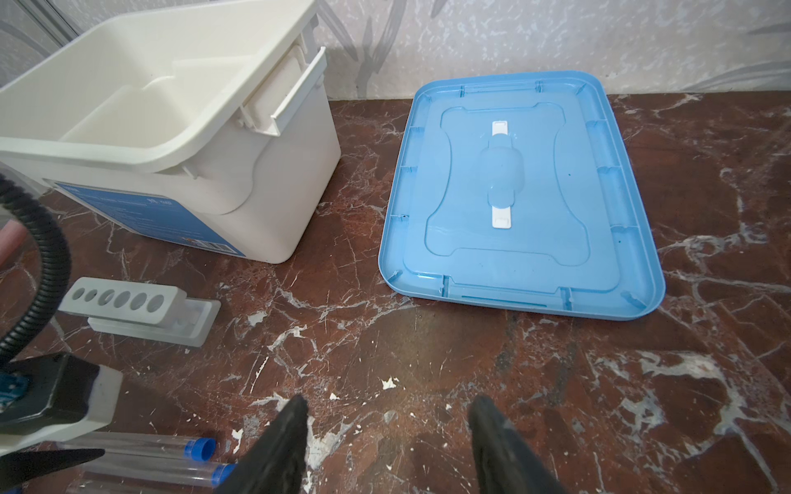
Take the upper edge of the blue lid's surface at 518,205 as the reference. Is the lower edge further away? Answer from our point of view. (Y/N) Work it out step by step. Normal (right, down, forward): [-0.16, -0.53, -0.83]
Result: N
